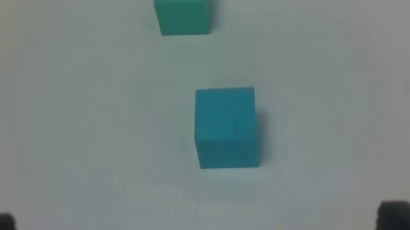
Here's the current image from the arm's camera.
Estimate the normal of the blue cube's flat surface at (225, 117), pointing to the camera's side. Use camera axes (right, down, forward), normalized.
[-0.09, -0.49, -0.86]
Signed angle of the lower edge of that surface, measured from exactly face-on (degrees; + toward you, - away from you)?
29
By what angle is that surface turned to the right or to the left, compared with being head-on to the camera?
To the left by 4 degrees.
